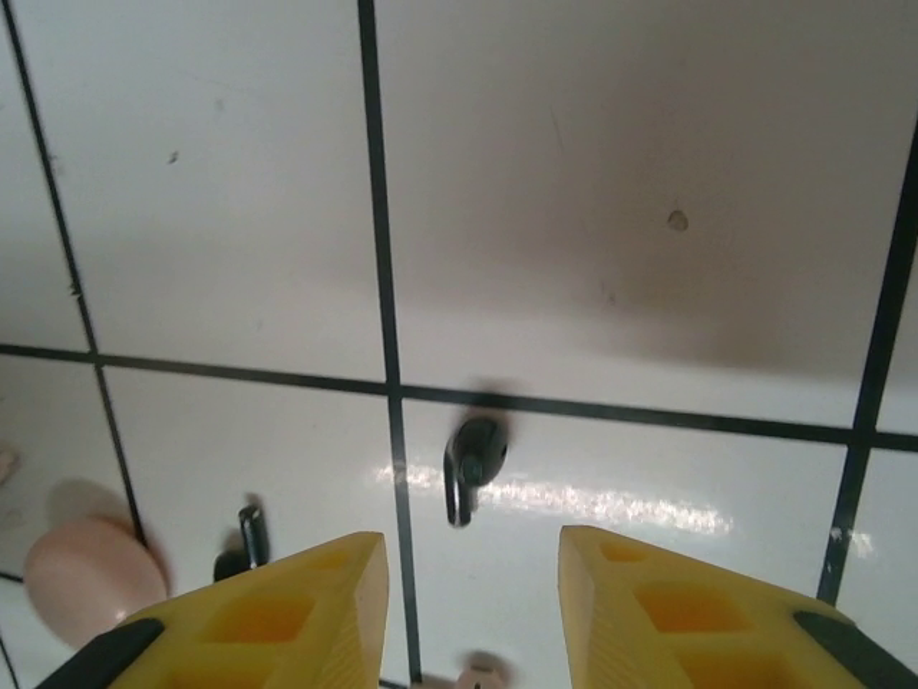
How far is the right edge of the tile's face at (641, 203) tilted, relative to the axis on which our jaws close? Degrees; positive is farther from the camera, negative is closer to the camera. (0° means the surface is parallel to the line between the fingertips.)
-18
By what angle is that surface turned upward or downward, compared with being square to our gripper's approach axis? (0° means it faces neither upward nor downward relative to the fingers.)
Up by 8 deg
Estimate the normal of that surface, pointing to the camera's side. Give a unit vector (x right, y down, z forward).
(-0.32, 0.30, -0.90)
